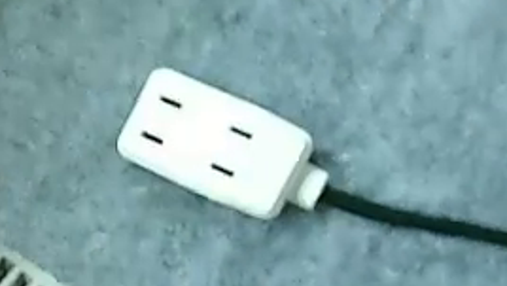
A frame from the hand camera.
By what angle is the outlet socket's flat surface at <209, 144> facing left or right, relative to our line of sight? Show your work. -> Normal (right, down, forward): [-0.04, -0.10, -0.99]
Result: 5 deg left
